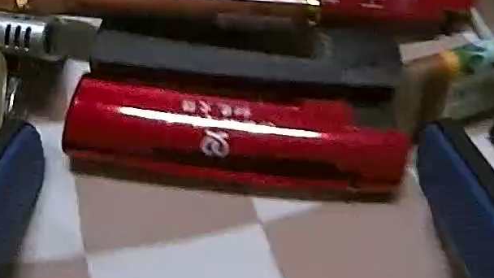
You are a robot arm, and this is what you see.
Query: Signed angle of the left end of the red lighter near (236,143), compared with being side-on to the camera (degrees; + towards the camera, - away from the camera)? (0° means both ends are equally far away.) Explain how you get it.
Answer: Ends: left (65,115); right (408,158)
Axis, right to left (right, down, forward): (-0.99, -0.12, -0.05)
Result: 2
